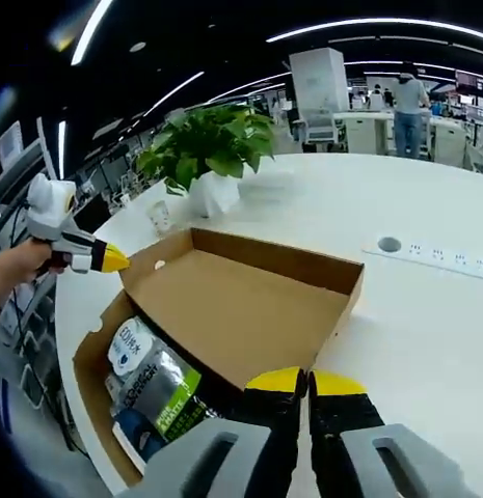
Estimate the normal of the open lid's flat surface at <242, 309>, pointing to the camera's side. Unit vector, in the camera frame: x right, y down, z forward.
(-0.18, -0.88, -0.44)
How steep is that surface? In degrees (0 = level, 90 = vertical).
12°.
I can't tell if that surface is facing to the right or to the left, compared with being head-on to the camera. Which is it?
Left.
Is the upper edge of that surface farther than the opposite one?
Yes.
